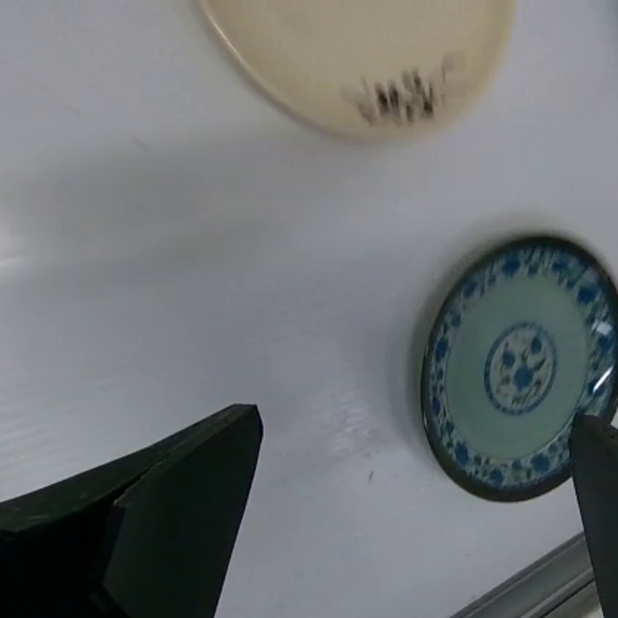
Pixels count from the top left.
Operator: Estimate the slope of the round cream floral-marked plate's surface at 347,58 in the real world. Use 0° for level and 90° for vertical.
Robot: 2°
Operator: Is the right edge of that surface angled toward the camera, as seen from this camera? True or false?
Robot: False
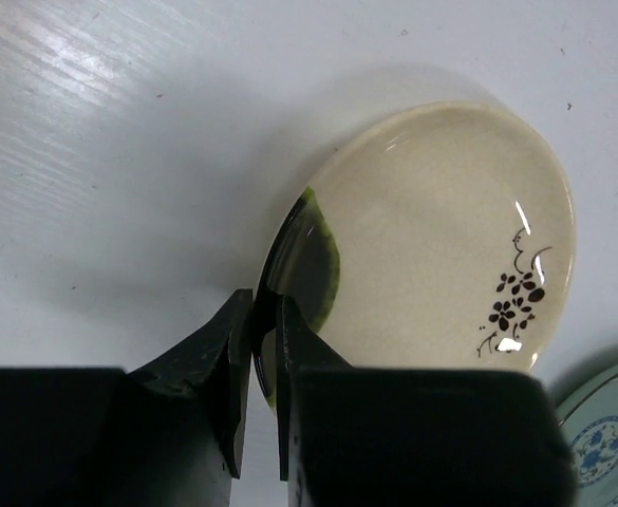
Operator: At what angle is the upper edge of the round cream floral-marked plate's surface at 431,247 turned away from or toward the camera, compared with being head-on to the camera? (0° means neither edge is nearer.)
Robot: Toward the camera by 19°
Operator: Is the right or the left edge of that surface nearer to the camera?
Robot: The left edge
